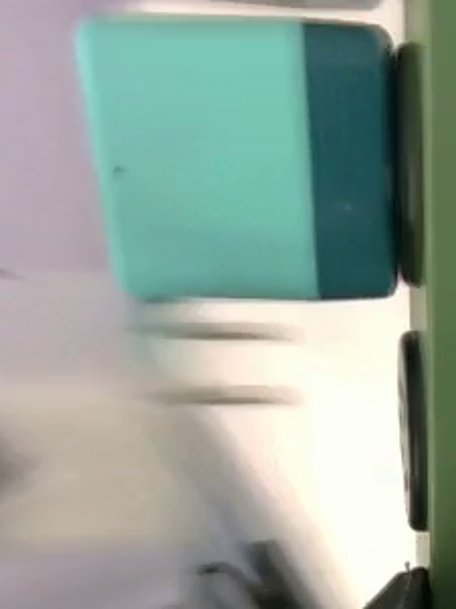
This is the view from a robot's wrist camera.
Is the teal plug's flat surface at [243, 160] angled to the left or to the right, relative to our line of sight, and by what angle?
11° left.
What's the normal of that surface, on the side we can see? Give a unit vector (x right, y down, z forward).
[-0.21, 0.25, -0.94]
